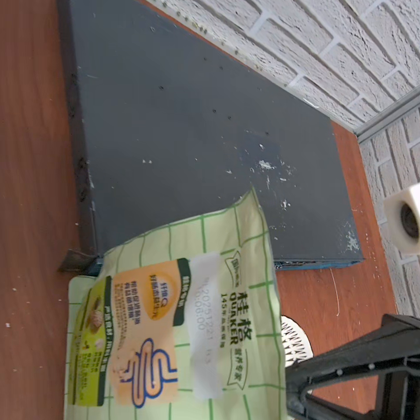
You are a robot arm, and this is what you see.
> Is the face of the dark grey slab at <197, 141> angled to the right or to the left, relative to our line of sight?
right
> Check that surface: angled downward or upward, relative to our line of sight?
up
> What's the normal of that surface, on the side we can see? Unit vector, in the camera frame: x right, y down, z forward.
x=0.50, y=-0.39, z=-0.77
